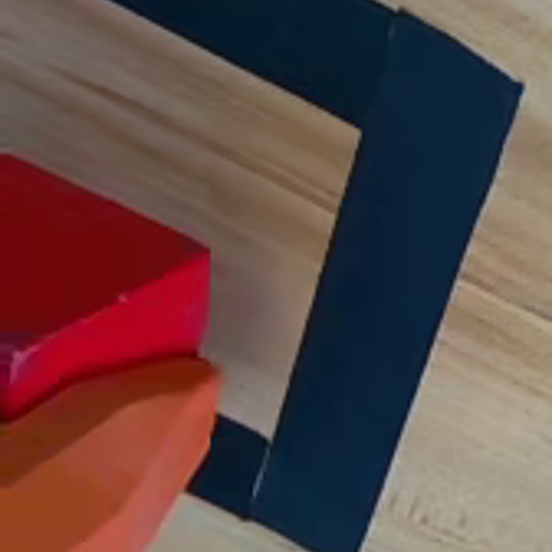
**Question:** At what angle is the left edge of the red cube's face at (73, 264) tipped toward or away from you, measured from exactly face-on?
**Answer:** 5 degrees toward me

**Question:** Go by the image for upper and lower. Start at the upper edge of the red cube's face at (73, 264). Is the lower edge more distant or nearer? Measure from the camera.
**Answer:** nearer

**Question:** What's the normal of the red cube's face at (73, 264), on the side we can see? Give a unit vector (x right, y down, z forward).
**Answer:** (0.12, -0.83, -0.55)

